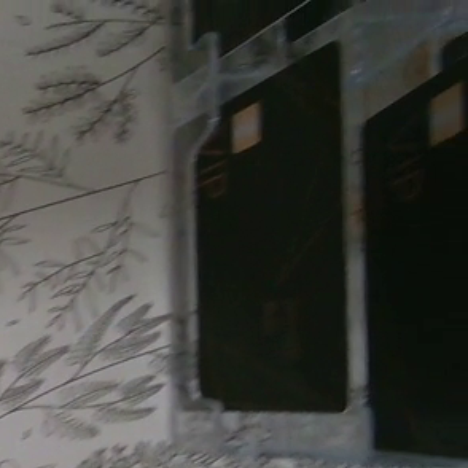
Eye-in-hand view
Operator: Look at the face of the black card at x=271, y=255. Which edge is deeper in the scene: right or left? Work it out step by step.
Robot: Normal (right, down, forward): [-0.71, -0.15, -0.69]
Result: the left edge
